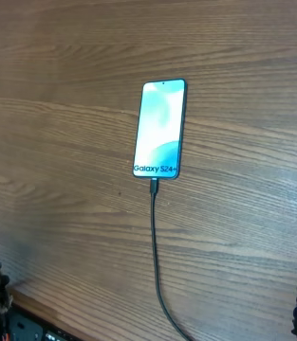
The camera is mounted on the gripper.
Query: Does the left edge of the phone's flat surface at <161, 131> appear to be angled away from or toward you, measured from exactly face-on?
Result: away from me
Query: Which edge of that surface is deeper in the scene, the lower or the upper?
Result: the upper edge
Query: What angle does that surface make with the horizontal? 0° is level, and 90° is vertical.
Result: 1°
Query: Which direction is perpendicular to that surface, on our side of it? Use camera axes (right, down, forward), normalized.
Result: (-0.44, -0.19, -0.88)
